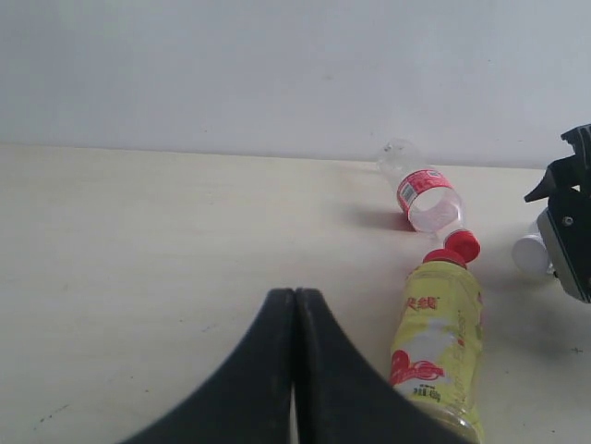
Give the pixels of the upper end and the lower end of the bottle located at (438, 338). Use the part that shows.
(442, 249) and (434, 436)
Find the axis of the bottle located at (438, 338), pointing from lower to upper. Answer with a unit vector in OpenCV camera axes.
x=0.29, y=-0.49, z=0.82
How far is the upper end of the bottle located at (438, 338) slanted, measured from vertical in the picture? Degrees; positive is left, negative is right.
-2
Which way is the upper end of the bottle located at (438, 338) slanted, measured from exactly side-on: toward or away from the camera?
away from the camera
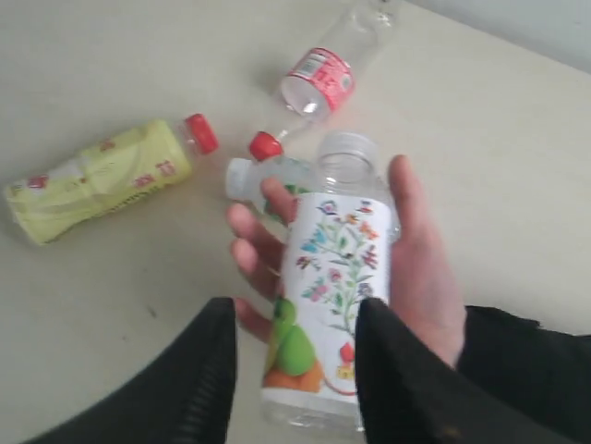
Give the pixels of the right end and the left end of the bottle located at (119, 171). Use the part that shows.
(211, 128) and (15, 221)
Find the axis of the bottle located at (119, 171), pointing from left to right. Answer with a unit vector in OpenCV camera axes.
x=0.86, y=-0.47, z=0.19
